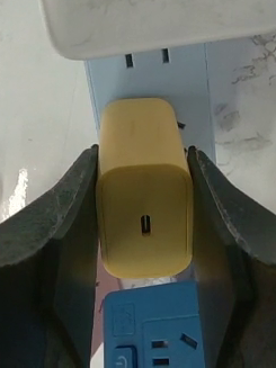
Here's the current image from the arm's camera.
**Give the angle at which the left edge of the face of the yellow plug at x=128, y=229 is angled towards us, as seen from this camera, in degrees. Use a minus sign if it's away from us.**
-1

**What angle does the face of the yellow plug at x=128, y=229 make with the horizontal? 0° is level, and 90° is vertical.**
26°

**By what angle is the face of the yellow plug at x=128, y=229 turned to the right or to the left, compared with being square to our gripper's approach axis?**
to the right by 2°

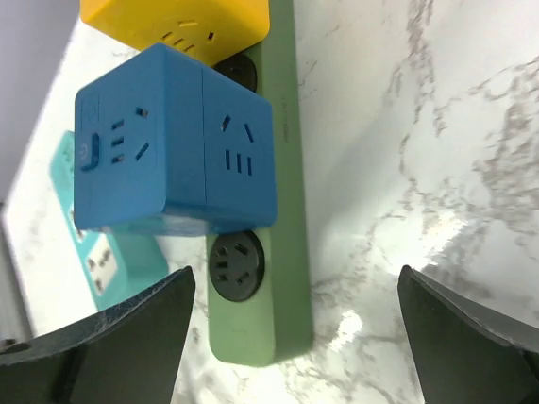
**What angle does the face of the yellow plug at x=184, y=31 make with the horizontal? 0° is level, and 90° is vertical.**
90°

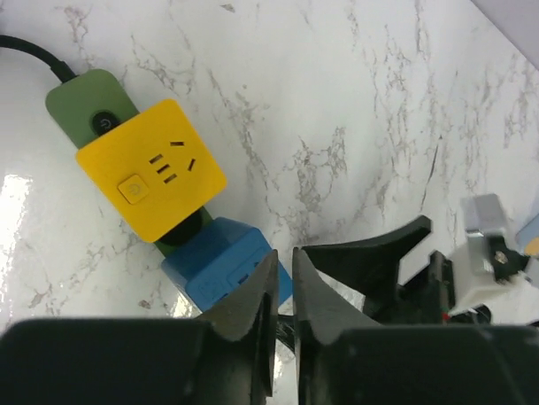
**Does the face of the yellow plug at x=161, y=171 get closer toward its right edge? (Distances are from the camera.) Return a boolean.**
false

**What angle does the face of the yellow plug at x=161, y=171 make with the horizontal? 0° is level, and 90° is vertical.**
4°

